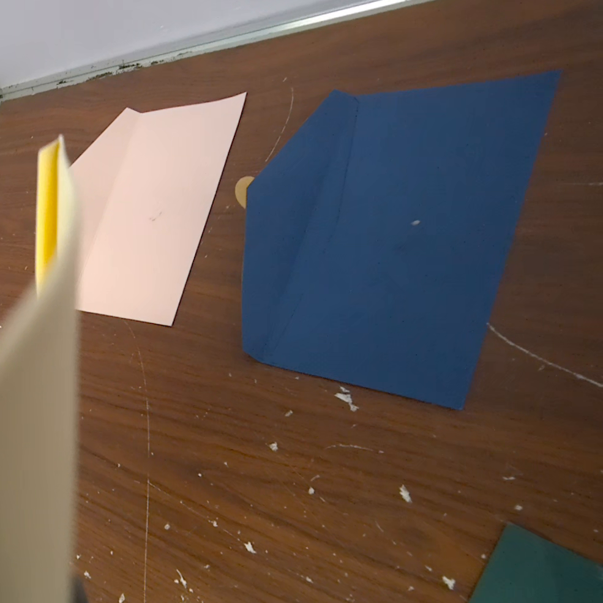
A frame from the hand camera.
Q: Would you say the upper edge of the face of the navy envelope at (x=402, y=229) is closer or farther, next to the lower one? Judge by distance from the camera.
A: farther
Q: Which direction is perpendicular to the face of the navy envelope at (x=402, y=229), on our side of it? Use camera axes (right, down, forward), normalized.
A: x=-0.03, y=-0.36, z=-0.93
